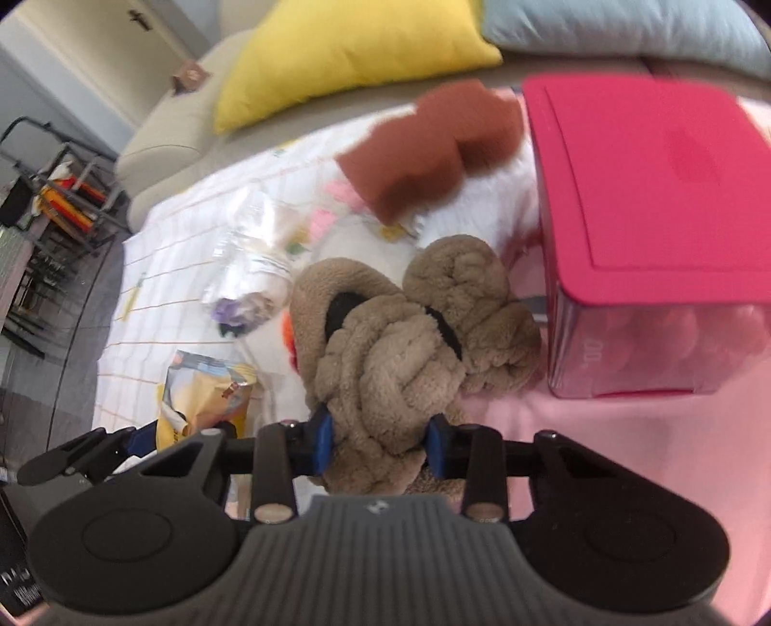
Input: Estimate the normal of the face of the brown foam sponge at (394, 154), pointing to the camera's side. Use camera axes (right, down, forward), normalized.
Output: [-0.39, -0.40, -0.83]
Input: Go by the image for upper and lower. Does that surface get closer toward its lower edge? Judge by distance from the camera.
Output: yes
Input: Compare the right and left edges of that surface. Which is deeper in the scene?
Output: the left edge
